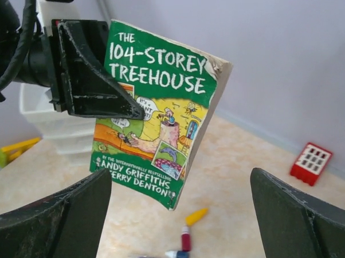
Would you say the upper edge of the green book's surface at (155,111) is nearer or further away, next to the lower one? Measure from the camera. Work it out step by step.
Normal (right, down, forward): x=-0.37, y=0.35, z=-0.86
Result: Nearer
